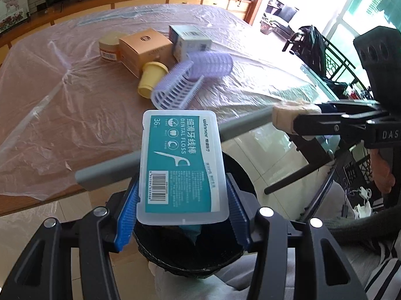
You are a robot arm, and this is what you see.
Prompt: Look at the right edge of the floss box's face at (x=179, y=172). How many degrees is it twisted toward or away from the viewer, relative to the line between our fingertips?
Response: 3 deg away

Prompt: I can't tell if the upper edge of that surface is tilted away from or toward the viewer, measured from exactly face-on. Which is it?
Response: Away

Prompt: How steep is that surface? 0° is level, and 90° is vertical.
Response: 6 deg

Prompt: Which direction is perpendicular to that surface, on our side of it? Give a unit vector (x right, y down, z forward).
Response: (0.15, -0.45, -0.88)

